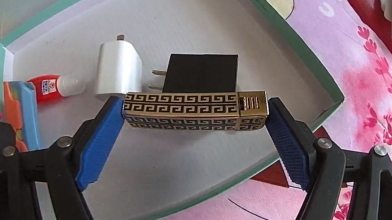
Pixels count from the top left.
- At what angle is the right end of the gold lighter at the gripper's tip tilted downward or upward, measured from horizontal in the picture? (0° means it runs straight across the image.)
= 1 degree up
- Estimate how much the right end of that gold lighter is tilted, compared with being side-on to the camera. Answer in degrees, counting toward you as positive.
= 7
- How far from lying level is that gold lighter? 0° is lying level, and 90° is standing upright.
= 1 degree
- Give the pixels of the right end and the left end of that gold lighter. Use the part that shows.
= (268, 109) and (122, 111)
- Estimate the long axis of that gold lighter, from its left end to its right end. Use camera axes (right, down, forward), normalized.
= [0.99, -0.01, -0.10]
